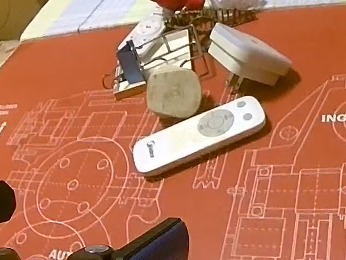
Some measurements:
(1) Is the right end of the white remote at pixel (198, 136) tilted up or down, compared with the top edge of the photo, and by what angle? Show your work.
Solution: Ends: right (262, 107); left (134, 165)
Result: Up by 24°.
